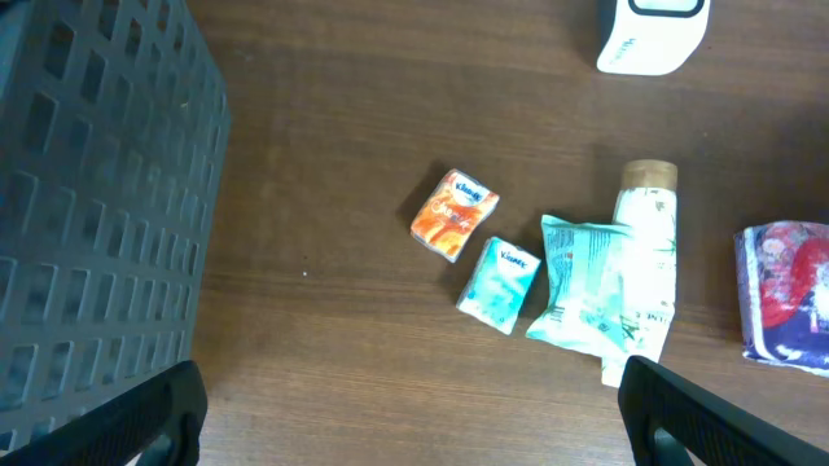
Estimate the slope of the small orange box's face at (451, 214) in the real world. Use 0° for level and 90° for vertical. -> 5°
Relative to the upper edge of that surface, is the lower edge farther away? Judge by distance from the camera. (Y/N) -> N
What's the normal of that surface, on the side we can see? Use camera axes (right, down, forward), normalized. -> x=-0.06, y=-0.25, z=-0.97
